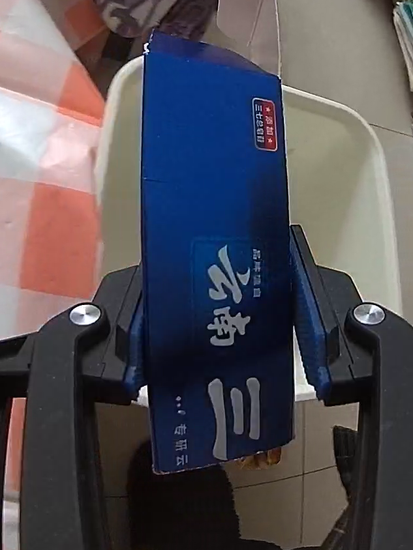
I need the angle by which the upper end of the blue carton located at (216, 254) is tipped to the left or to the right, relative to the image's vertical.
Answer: Left by 2°
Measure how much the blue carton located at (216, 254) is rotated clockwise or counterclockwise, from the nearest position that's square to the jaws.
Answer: CCW by 2°
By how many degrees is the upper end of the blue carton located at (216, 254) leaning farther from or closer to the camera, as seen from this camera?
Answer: Closer by 1°
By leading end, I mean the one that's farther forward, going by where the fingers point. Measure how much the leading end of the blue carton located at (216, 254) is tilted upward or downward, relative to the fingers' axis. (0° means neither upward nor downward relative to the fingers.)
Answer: Up by 60°
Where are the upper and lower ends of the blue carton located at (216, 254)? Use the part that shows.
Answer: (211, 31) and (224, 473)
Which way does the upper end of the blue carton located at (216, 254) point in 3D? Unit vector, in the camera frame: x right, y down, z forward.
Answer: (-0.02, -1.00, -0.07)
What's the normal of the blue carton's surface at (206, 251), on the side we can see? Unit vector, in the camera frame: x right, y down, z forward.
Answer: (0.38, 0.05, -0.92)
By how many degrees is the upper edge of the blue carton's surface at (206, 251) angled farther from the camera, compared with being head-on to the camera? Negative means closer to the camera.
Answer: 0
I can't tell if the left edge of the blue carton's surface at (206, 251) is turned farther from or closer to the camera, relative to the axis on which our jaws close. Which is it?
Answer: Closer
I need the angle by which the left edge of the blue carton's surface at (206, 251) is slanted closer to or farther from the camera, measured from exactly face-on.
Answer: Closer by 22°
